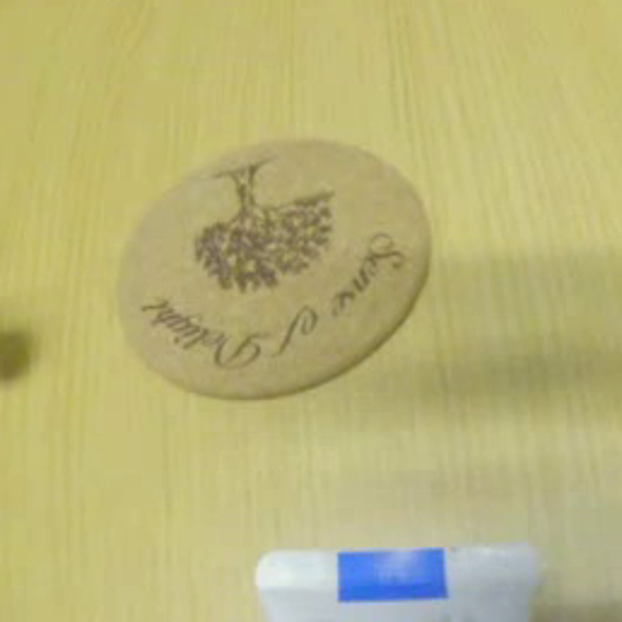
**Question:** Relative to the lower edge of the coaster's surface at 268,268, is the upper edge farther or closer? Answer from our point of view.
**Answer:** farther

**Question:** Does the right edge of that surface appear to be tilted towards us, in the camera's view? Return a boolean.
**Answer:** true

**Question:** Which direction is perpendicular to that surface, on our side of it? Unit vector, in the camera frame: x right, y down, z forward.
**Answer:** [-0.22, -0.49, -0.85]

